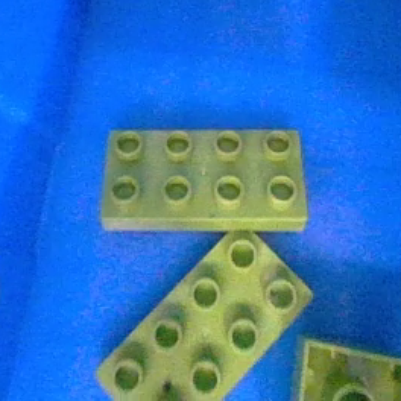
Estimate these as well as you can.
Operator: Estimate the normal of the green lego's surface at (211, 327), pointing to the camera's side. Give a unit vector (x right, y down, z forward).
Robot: (-0.06, -0.14, -0.99)
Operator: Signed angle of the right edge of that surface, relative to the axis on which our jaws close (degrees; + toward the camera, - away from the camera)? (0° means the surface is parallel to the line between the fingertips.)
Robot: 4
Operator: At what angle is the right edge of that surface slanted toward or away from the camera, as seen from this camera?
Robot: toward by 2 deg
